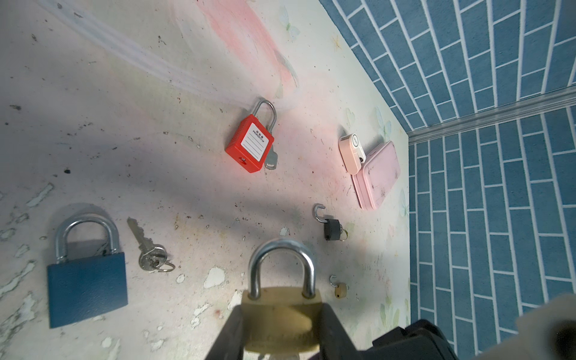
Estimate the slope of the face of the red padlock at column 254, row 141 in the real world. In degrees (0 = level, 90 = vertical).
0 degrees.
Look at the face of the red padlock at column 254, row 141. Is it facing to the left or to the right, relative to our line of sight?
Right.
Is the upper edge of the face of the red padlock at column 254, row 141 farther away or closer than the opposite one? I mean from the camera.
Farther away.
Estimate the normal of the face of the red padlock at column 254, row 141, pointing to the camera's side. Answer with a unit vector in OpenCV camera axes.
(0.70, -0.14, -0.70)
